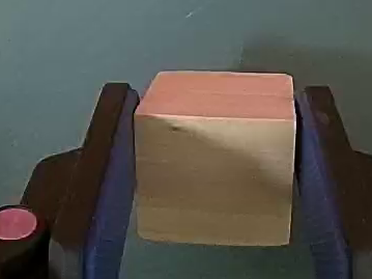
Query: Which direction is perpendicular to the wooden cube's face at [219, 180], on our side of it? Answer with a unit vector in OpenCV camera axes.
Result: (-0.18, 0.57, -0.80)
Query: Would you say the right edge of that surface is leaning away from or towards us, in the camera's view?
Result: towards
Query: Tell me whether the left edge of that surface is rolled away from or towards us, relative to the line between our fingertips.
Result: away
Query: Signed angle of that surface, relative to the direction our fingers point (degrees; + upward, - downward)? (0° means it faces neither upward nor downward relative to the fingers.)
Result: -2
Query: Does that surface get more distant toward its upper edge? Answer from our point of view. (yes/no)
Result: no
